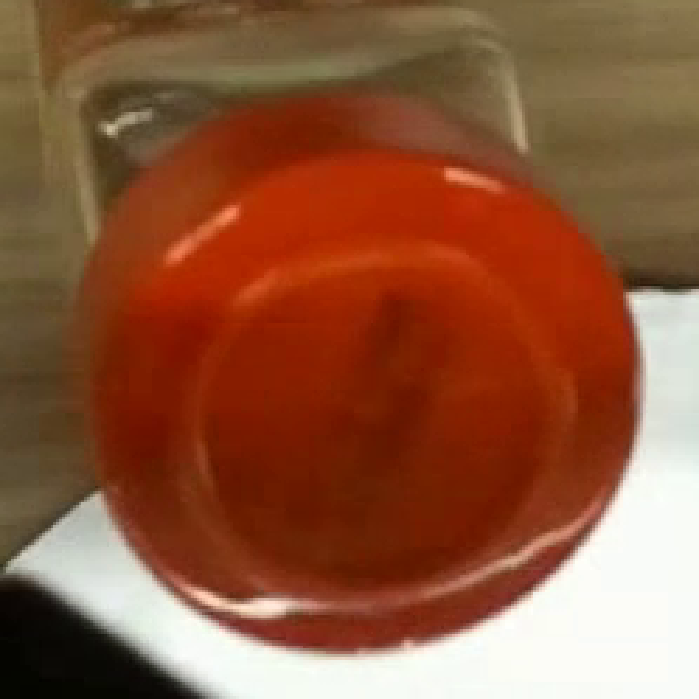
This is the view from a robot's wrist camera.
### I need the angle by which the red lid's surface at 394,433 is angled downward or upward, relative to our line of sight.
27 degrees down

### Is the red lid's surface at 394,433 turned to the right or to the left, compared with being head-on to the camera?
right

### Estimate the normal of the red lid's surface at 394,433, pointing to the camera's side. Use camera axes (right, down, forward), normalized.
[0.20, 0.41, -0.89]

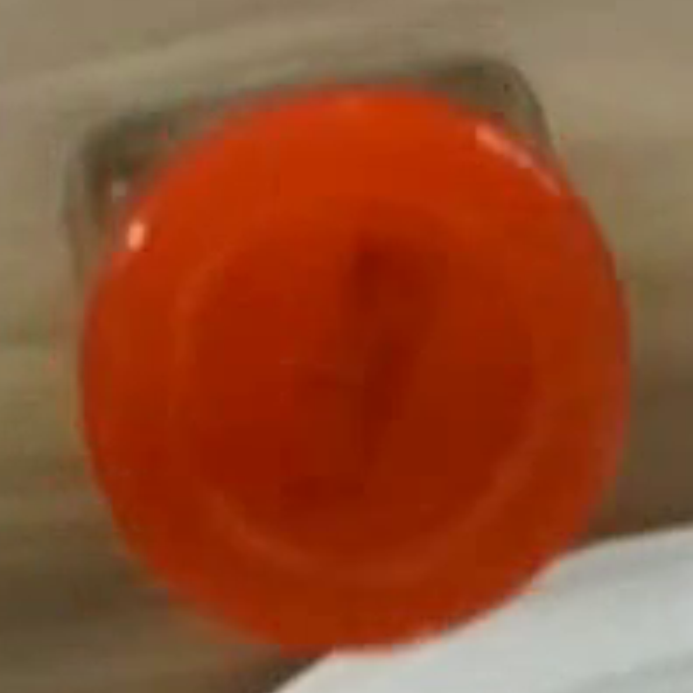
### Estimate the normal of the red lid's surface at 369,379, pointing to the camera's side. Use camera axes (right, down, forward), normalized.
[0.08, 0.11, -0.99]

